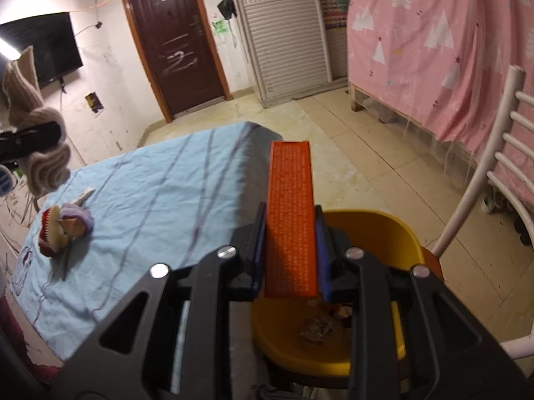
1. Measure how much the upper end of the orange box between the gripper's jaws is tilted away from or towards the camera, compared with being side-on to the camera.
away by 25°
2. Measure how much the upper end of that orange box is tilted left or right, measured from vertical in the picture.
0°
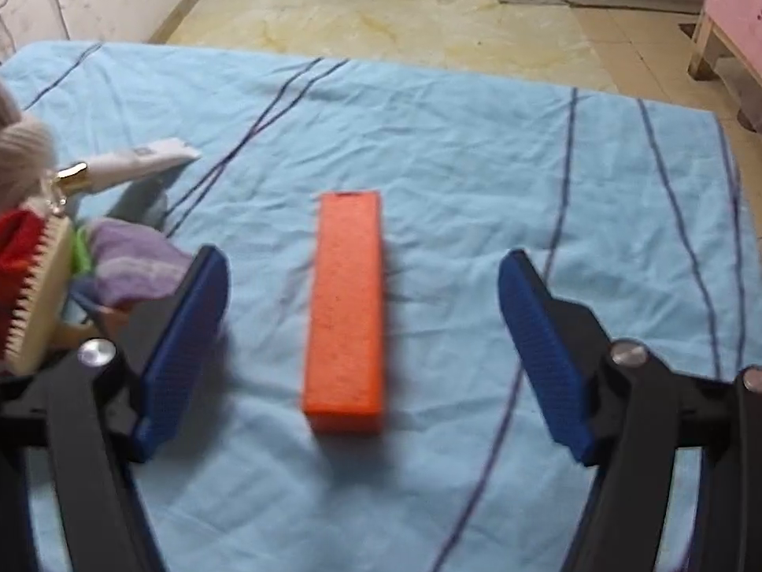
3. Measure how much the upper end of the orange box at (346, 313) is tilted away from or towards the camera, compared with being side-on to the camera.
away by 31°
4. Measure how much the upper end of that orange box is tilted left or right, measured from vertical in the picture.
right by 2°
